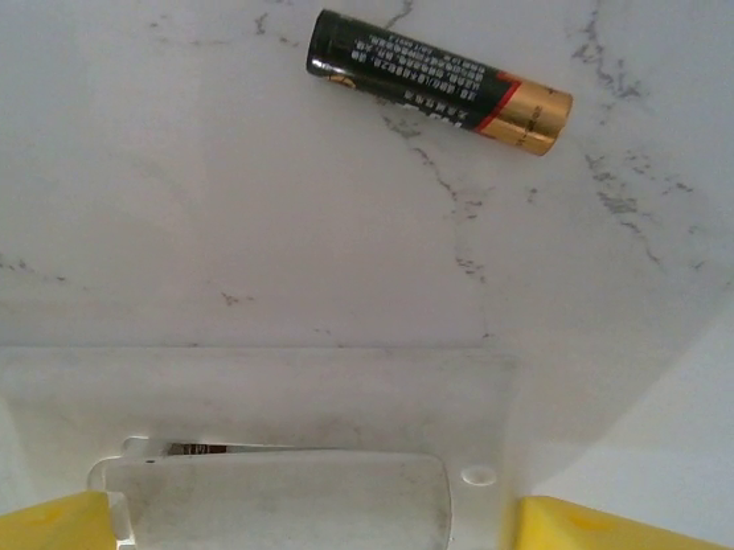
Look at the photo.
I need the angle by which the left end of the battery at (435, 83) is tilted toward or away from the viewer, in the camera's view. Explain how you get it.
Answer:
Ends: left (312, 37); right (561, 131)
Axis, right to left (right, down, forward): [-0.93, -0.37, -0.04]
Result: toward the viewer by 1°
